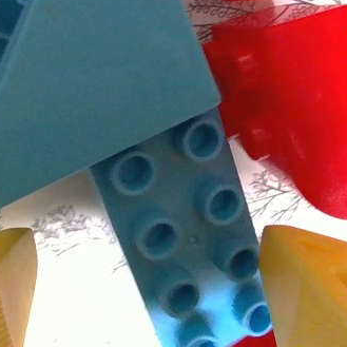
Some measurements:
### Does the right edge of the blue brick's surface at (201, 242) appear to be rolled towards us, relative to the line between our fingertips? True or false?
False.

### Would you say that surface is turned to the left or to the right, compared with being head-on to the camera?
Right.

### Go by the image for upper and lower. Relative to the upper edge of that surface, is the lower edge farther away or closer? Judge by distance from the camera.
Farther away.

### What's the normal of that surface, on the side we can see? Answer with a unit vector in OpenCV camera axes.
x=0.29, y=0.39, z=-0.87

